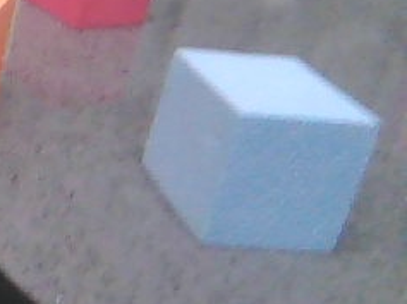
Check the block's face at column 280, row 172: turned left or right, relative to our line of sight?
right
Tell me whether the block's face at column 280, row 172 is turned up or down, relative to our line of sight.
down
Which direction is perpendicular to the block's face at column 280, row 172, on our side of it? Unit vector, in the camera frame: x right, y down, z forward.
[0.42, 0.47, -0.78]
